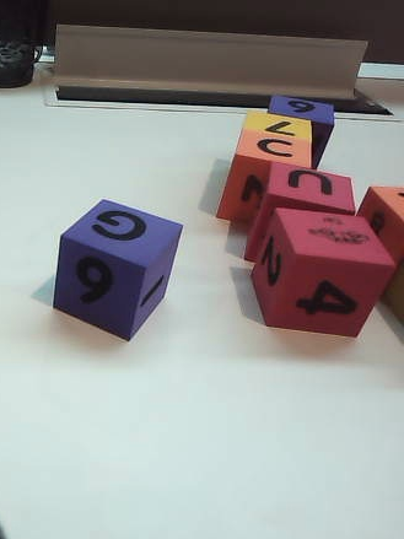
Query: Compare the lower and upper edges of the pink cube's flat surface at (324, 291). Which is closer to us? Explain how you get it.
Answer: Normal (right, down, forward): x=0.11, y=0.56, z=-0.82
Result: the upper edge
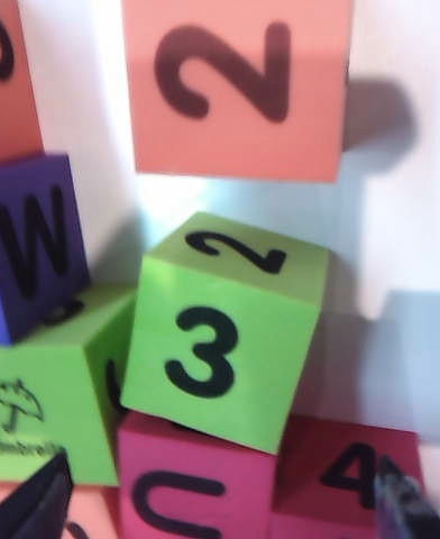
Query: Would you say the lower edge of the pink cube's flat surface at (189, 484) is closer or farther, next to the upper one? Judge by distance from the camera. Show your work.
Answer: Normal (right, down, forward): x=-0.25, y=0.35, z=-0.90
Result: farther
